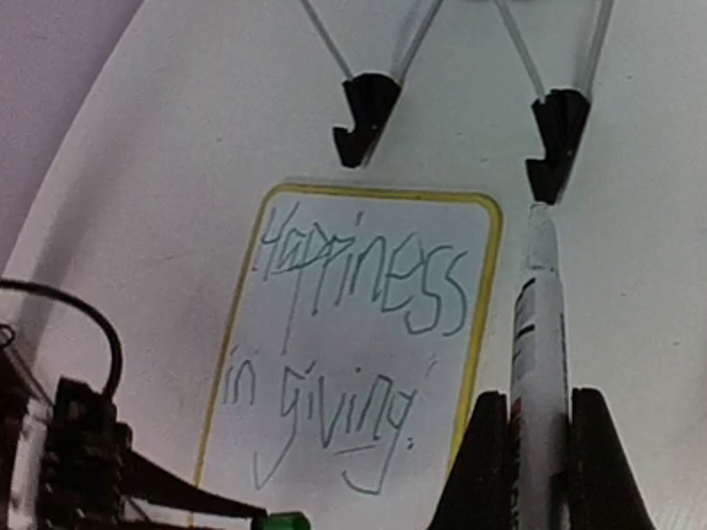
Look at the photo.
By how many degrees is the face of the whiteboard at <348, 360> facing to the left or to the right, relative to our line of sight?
36 degrees to the left

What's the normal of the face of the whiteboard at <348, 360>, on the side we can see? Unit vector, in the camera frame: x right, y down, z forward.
[-0.56, -0.28, -0.78]

